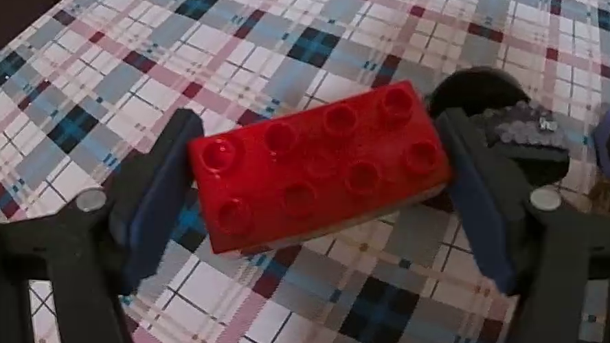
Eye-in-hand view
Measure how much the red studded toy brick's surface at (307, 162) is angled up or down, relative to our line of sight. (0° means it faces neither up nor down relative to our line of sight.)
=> up by 18°
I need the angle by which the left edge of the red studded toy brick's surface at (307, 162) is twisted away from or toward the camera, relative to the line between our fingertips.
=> 0°
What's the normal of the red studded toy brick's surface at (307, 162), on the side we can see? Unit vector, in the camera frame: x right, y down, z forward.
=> x=-0.01, y=-0.29, z=-0.96
